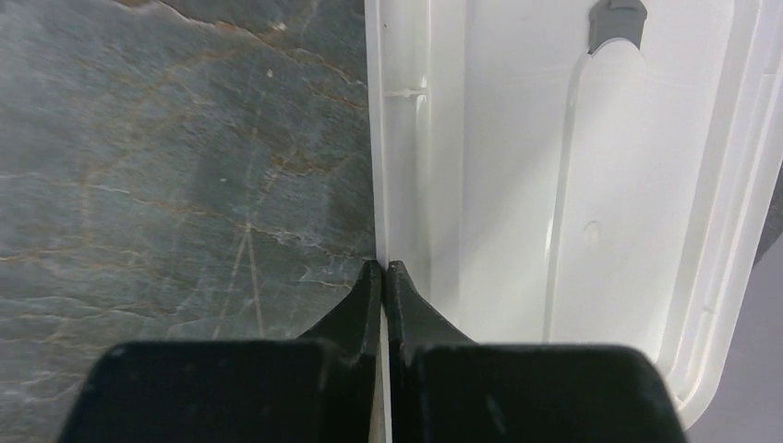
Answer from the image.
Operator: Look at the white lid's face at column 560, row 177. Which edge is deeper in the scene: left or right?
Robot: Right
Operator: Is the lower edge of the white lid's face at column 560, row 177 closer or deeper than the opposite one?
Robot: Deeper
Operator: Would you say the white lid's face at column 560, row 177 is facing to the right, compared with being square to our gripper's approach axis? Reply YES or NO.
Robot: YES
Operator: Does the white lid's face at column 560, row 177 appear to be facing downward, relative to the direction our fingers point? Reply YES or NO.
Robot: NO
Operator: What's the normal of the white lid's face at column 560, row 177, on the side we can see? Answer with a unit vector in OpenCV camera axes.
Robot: x=0.33, y=0.28, z=-0.90
